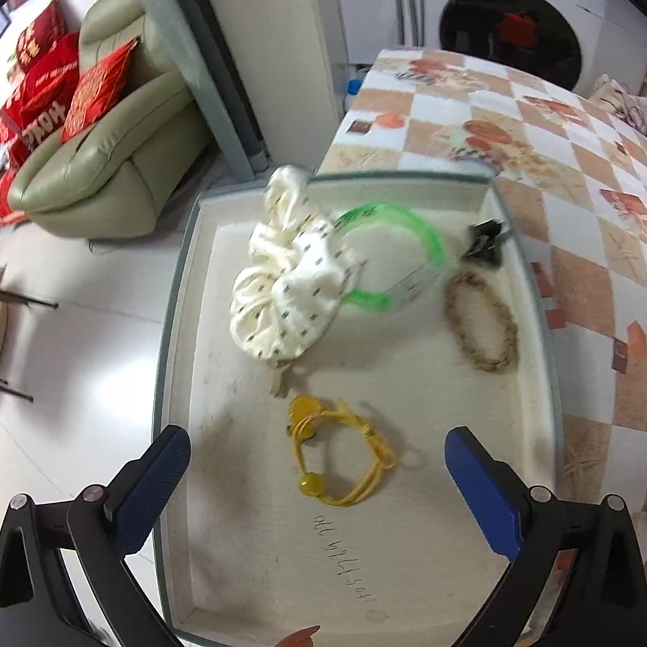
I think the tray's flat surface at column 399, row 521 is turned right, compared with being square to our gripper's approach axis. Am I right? nope
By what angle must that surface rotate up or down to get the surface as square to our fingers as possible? turn it 34° down
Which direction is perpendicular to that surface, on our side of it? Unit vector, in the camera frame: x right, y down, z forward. [-0.13, -0.37, -0.92]
